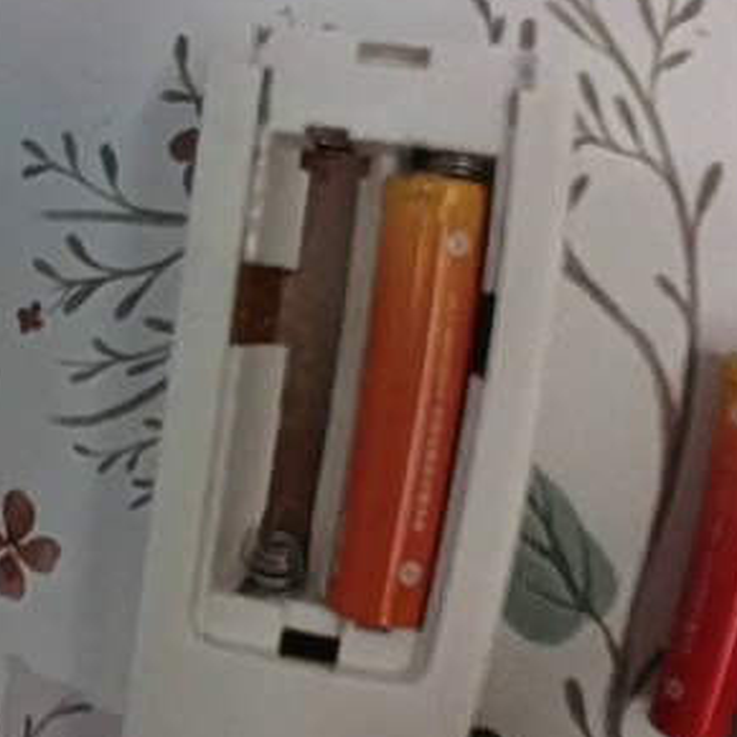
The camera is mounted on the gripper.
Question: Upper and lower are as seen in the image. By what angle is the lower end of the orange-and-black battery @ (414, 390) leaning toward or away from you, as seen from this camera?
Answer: 3° away from me.

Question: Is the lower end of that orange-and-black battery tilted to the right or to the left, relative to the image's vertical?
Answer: To the left.

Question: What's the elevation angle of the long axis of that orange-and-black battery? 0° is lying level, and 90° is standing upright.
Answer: 2°.

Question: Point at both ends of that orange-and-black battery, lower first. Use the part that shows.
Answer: (370, 627) and (446, 151)

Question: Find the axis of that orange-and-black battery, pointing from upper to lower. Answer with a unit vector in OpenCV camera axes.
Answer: [-0.15, 0.99, 0.04]

